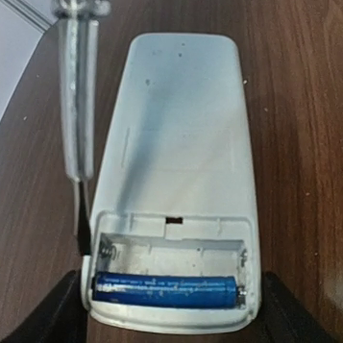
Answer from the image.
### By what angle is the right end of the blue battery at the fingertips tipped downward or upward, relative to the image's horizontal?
3° down.

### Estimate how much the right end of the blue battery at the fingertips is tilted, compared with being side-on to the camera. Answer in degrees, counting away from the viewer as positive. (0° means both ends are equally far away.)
-2

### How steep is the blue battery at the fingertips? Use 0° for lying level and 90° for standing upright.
39°.

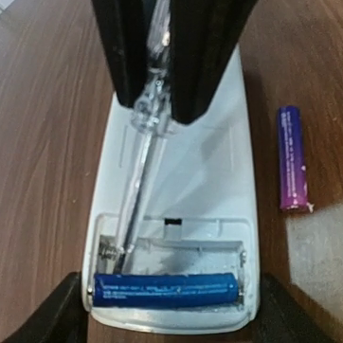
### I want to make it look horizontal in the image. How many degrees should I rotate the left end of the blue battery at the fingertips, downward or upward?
Turn it 1° up.

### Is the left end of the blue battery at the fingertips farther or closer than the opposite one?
Closer.

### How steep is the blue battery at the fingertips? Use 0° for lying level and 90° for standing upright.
41°.

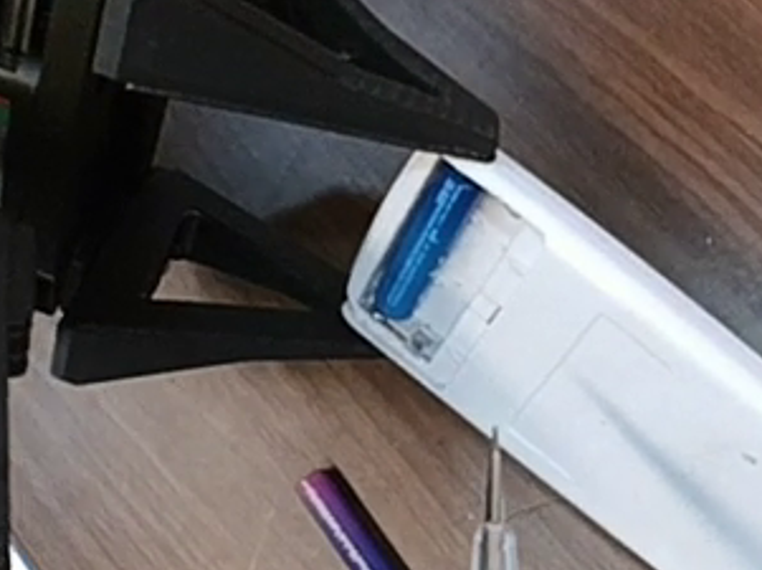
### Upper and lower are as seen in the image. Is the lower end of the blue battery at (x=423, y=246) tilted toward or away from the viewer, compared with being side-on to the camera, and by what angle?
32° away.

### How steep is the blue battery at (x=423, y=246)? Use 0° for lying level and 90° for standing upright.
38°.

